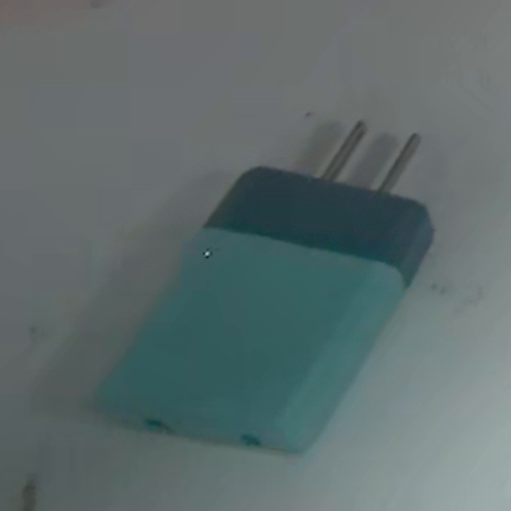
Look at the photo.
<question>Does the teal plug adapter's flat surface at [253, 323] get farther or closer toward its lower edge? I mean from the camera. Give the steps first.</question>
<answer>Normal (right, down, forward): [-0.19, -0.27, -0.94]
Result: closer</answer>
